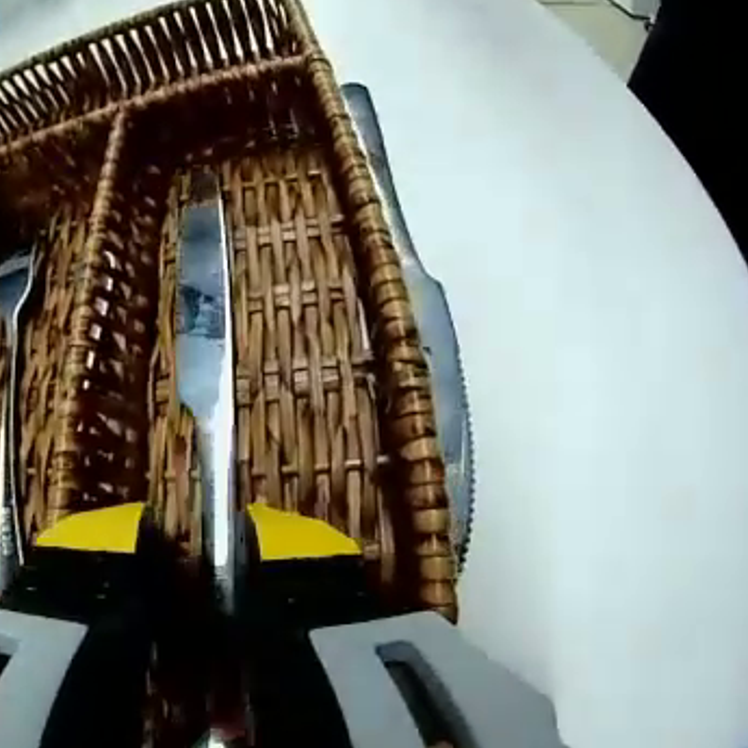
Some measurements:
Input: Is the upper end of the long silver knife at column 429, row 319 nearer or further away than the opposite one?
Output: Further away
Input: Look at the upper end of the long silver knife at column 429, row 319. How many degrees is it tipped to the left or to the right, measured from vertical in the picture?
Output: 15 deg left
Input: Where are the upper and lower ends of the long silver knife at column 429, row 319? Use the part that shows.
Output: column 345, row 84 and column 472, row 562
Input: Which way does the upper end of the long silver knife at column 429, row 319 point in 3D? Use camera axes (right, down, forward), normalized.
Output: x=-0.17, y=-0.92, z=0.35
